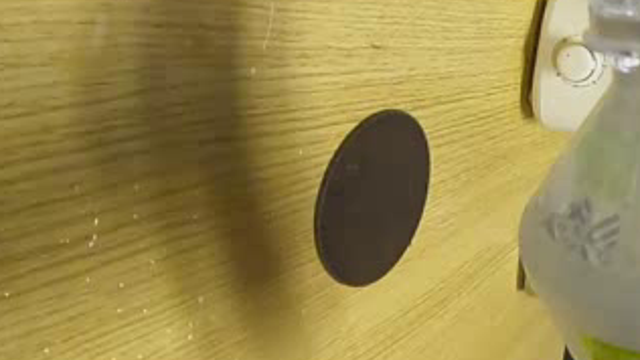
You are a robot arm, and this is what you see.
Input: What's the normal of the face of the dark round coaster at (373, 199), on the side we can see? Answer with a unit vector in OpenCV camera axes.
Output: (0.76, 0.24, -0.61)
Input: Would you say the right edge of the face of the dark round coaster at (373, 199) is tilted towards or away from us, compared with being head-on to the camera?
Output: Away from us.
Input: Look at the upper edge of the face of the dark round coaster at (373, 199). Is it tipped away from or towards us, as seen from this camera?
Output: Towards us.
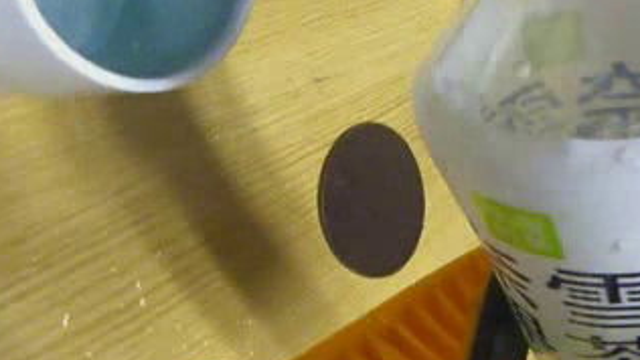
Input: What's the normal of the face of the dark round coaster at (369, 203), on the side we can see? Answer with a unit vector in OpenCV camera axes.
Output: (0.73, -0.03, -0.68)
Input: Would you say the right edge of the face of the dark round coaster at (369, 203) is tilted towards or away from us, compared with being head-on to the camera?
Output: Away from us.
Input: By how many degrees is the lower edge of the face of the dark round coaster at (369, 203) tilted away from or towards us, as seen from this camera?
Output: 2 deg towards us.
